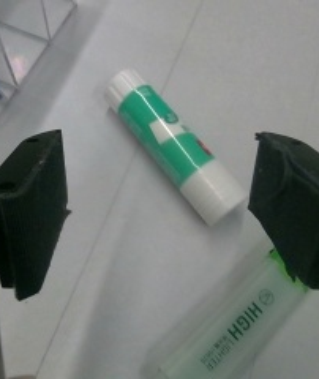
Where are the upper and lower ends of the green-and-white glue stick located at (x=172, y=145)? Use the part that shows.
(x=114, y=77) and (x=229, y=212)
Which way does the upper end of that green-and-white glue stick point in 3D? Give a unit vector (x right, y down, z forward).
[-0.61, -0.76, 0.23]
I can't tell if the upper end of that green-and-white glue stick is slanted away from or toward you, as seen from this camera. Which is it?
away
